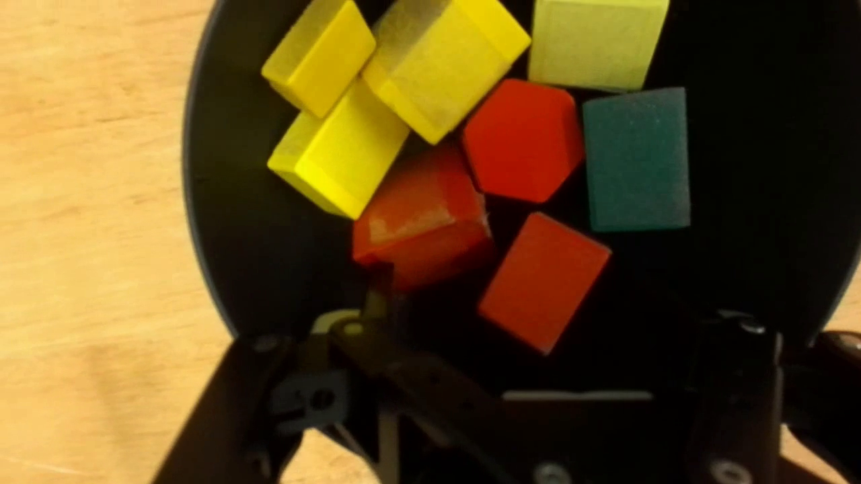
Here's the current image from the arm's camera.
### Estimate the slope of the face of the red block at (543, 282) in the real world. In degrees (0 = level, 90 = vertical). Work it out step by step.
Normal (right, down, forward): (-0.19, -0.01, -0.98)
Up: (0.01, 0.22, -0.98)
Result: 18 deg

